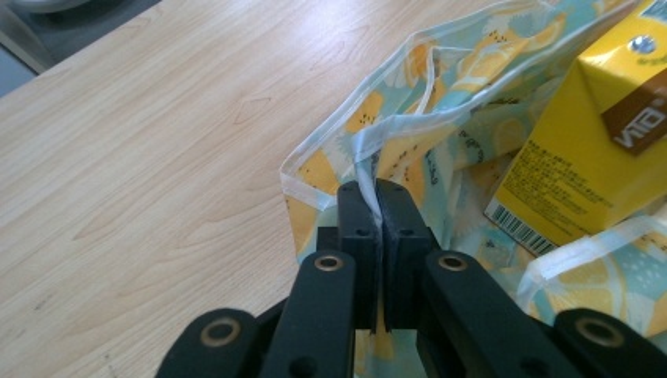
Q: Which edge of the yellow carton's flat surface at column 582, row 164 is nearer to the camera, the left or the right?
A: right
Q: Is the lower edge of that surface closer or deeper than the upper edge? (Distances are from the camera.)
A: deeper
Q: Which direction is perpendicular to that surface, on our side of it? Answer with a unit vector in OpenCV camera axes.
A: (-0.79, 0.58, -0.20)
